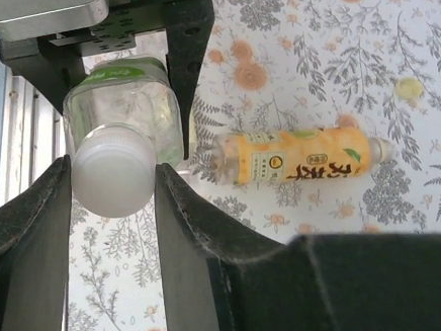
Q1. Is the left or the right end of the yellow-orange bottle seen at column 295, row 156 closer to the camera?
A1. Left

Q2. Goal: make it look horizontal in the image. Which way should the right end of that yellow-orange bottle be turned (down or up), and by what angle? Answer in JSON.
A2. {"turn": "down", "degrees": 3}

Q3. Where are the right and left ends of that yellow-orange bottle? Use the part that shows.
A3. column 392, row 151 and column 212, row 160

